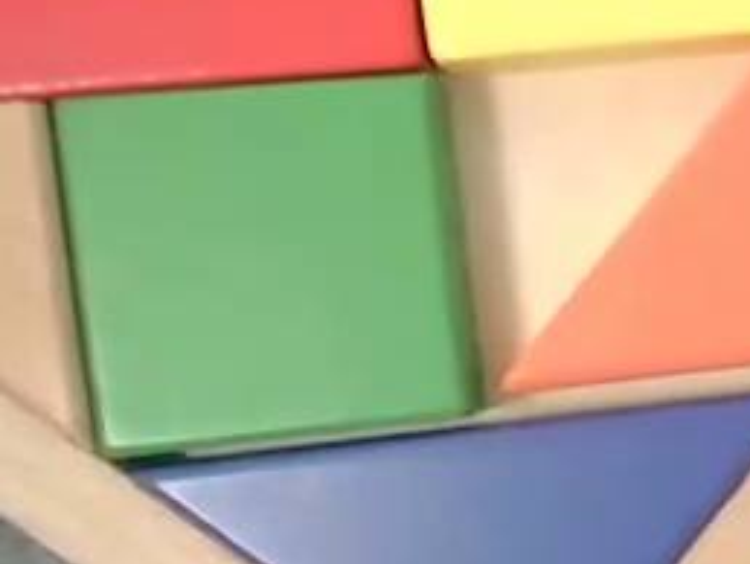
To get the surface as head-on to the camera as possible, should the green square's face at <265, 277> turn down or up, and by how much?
turn it 3 degrees down
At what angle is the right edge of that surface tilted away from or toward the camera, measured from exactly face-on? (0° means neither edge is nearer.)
19 degrees toward
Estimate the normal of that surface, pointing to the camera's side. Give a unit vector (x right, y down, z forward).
x=-0.27, y=-0.06, z=-0.96
